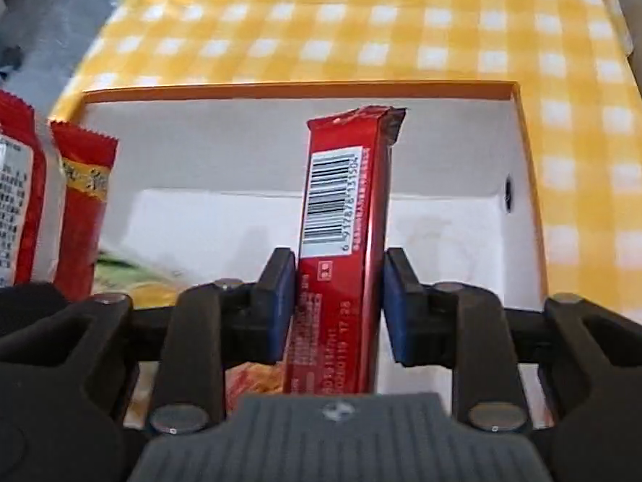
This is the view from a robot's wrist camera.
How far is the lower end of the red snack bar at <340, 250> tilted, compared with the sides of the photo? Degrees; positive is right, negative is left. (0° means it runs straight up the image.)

-7

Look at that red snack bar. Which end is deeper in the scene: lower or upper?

the upper end

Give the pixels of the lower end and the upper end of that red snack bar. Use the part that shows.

<323, 396> and <357, 103>

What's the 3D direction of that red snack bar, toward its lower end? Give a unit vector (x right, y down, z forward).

x=-0.13, y=0.94, z=-0.32

